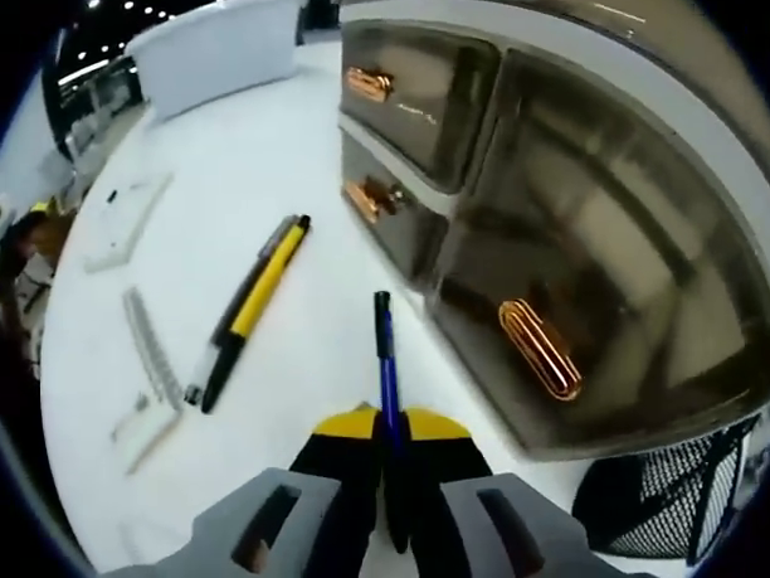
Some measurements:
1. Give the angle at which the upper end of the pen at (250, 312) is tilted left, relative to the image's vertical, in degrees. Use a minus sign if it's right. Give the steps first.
Ends: upper (310, 218); lower (203, 411)
Result: -29
